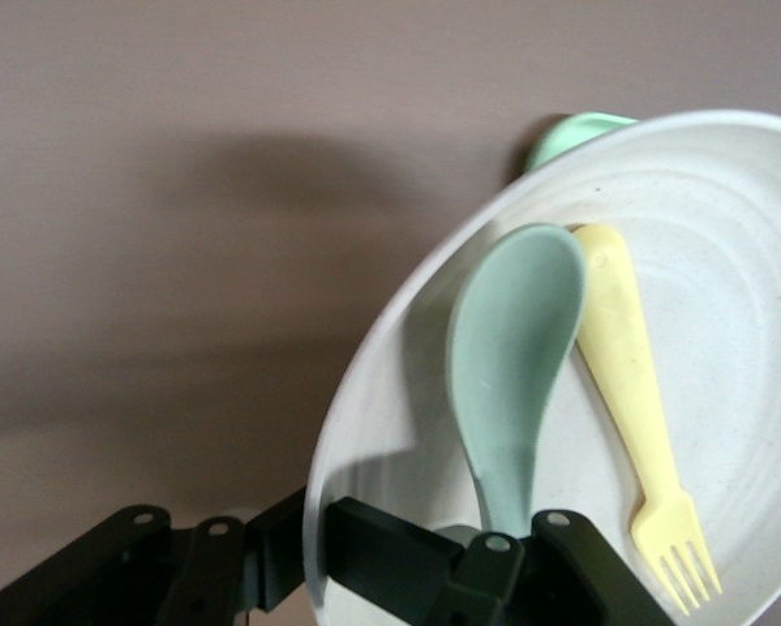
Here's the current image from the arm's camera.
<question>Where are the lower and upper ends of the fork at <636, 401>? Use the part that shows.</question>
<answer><692, 613> and <589, 224></answer>
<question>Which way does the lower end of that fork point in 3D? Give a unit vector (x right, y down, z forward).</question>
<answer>[0.38, 0.86, 0.35]</answer>
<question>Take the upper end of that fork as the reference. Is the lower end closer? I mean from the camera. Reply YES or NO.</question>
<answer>NO</answer>
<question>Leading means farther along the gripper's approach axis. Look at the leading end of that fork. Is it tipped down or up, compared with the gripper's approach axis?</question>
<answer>Down.</answer>
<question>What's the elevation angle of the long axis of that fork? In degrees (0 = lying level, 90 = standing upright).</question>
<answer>5°.</answer>
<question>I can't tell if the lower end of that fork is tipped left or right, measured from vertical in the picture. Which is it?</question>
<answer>Right.</answer>
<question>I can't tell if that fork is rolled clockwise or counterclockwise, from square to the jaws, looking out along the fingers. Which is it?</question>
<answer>Counterclockwise.</answer>
